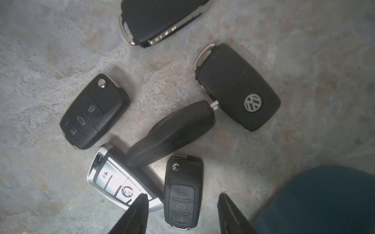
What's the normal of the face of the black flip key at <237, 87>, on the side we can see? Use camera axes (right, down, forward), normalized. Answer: [-0.06, 0.09, -0.99]
